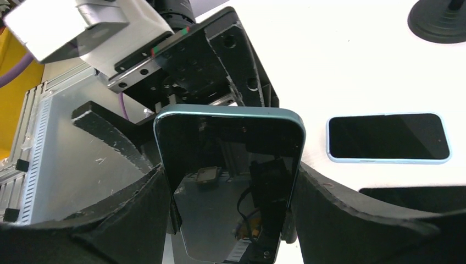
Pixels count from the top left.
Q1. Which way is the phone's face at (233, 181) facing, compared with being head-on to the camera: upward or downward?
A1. Down

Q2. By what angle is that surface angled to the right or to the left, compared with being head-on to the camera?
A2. 5° left

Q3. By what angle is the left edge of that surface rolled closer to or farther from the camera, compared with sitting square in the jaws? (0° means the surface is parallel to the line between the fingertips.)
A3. 3° farther

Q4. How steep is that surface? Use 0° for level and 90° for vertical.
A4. 57°

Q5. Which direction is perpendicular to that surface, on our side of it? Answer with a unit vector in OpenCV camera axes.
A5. (-0.06, 0.49, -0.87)

